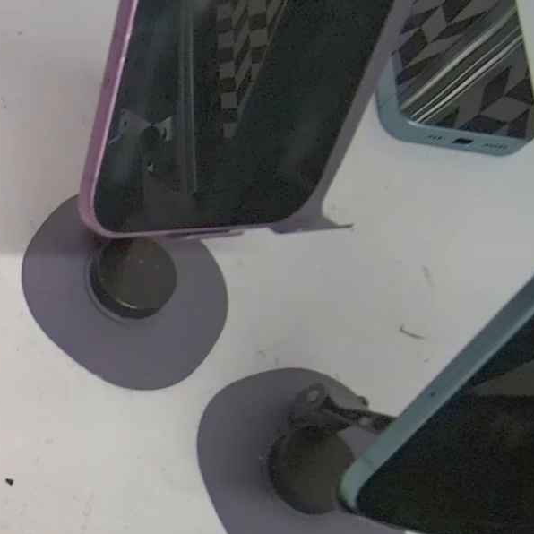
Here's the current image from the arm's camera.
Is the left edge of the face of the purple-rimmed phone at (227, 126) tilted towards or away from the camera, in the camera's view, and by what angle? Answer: 30 degrees towards
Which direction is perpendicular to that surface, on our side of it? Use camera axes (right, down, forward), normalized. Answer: x=0.54, y=0.27, z=-0.80
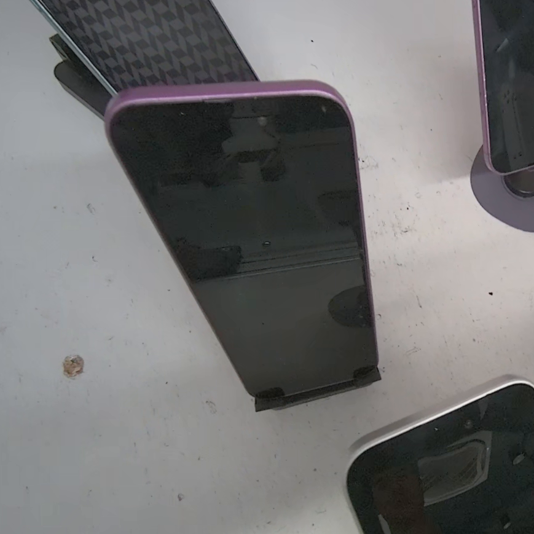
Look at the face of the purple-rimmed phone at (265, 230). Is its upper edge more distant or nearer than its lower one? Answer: Nearer
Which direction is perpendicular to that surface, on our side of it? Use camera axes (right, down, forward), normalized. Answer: x=0.09, y=0.65, z=-0.75
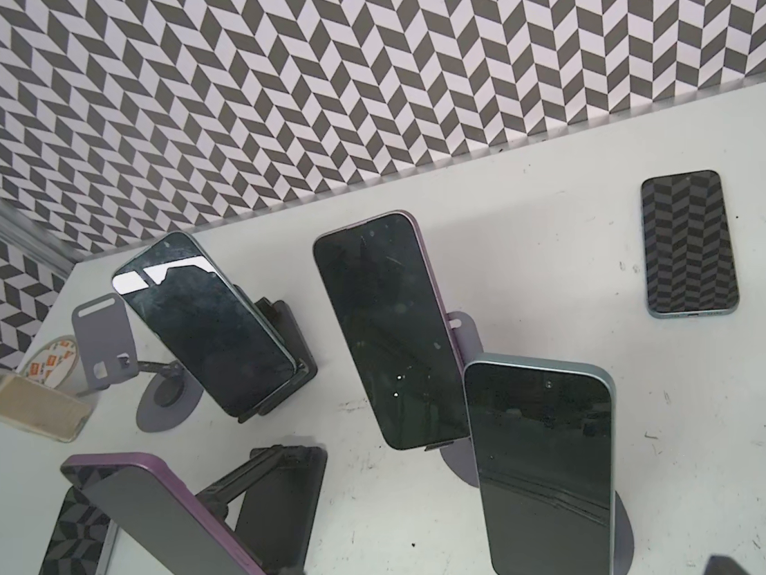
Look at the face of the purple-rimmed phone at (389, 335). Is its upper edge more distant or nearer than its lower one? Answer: Nearer
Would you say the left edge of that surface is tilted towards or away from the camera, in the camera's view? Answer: Away
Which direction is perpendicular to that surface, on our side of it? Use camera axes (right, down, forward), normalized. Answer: x=-0.35, y=0.34, z=-0.87
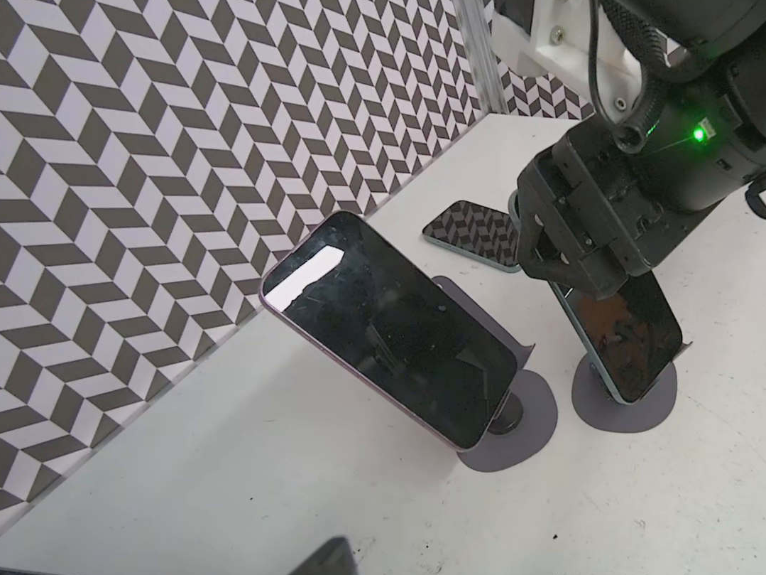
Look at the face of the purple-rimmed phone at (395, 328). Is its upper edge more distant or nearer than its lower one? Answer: More distant
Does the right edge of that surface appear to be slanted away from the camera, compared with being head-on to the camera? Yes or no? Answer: Yes
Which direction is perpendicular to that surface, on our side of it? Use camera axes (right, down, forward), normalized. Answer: x=0.27, y=-0.28, z=-0.92
